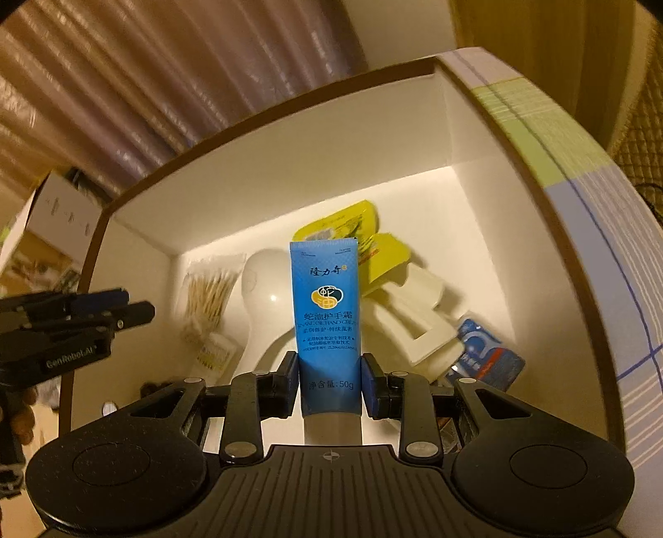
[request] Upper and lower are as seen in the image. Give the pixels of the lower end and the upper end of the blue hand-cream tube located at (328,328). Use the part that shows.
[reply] (333,416) and (322,239)
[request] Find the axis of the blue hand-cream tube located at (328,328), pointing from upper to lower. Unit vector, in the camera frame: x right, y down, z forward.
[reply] x=0.06, y=0.98, z=-0.20
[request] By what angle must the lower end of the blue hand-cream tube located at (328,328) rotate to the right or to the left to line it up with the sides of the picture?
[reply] turn it 3 degrees left
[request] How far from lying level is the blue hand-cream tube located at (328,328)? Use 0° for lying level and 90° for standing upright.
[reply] 15 degrees
